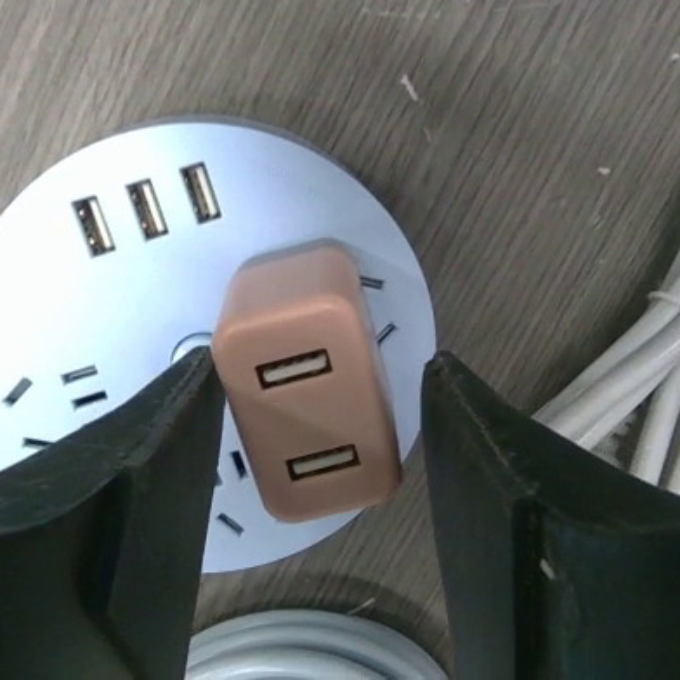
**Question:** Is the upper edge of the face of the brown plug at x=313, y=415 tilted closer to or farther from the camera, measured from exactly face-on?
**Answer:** closer

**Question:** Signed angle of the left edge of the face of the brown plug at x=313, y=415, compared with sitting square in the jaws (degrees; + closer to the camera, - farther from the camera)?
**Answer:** 1

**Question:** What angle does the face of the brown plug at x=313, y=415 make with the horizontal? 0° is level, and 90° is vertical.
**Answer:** 6°

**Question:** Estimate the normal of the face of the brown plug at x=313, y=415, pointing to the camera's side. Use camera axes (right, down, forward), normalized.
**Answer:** (0.03, 0.31, -0.95)

